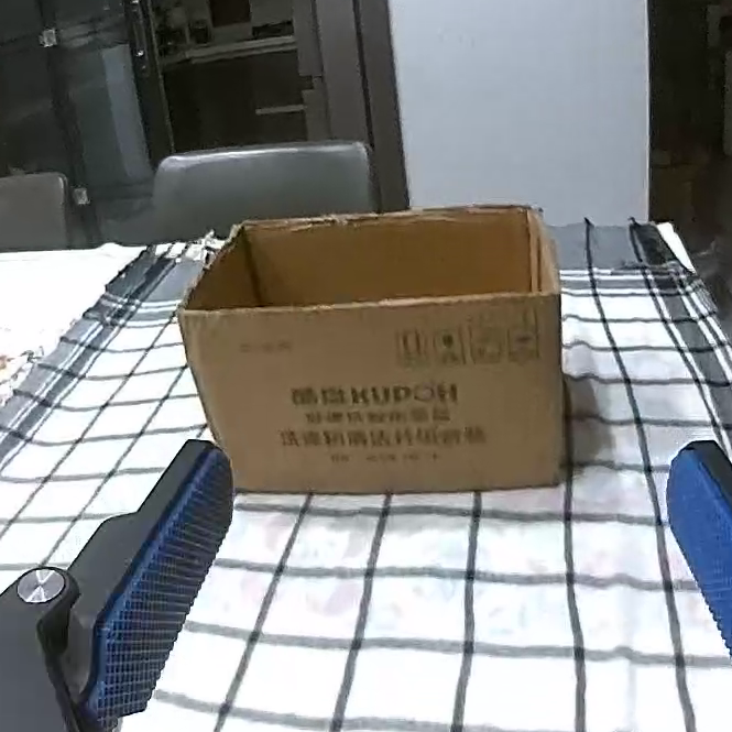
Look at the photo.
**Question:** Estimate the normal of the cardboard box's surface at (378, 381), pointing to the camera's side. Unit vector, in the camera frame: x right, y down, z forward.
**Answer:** x=-0.14, y=0.57, z=-0.81

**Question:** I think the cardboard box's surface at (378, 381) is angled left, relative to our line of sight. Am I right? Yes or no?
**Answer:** Yes.

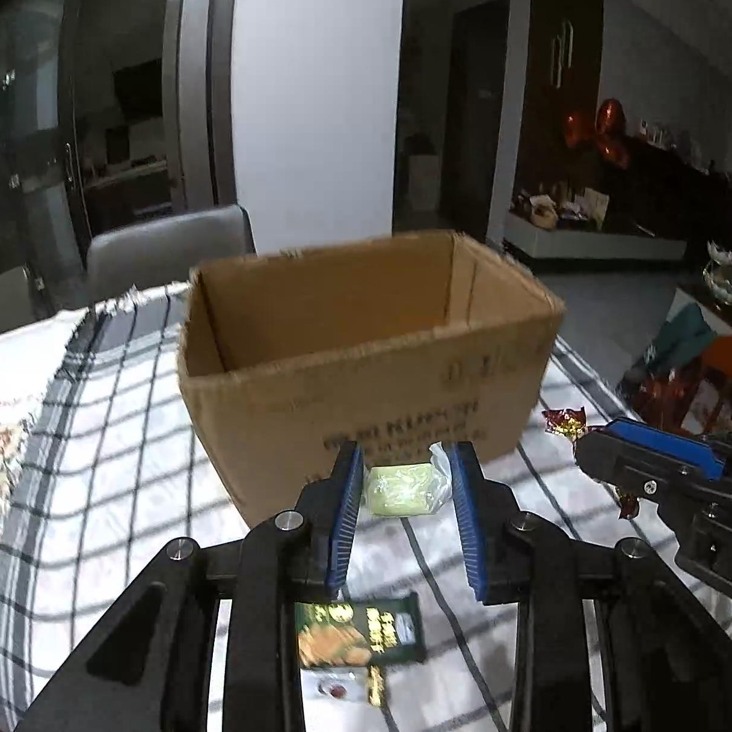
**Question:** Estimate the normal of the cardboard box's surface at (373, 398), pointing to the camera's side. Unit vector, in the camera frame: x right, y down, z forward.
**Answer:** x=0.31, y=0.61, z=-0.73

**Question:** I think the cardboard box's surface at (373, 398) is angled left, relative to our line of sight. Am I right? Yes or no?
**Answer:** No.

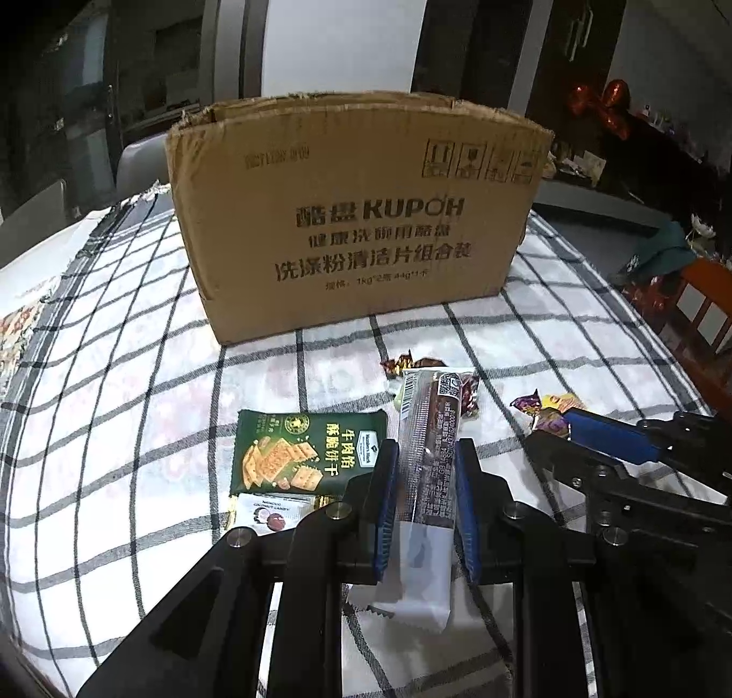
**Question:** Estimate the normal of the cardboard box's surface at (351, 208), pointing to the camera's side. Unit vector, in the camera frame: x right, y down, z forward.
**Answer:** x=0.28, y=0.73, z=-0.62

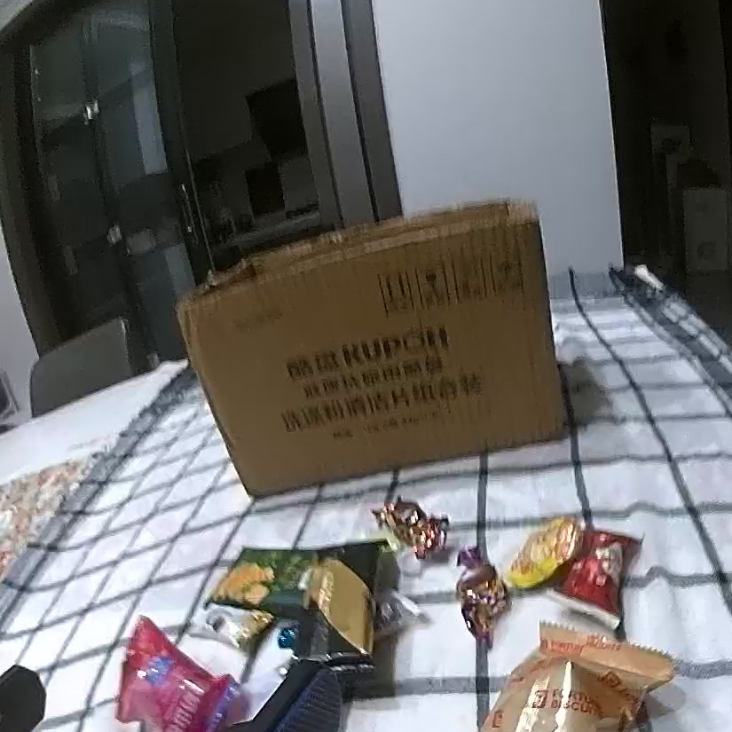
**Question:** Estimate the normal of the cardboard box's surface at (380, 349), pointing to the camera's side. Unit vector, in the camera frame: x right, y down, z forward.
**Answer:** x=-0.15, y=0.39, z=-0.91

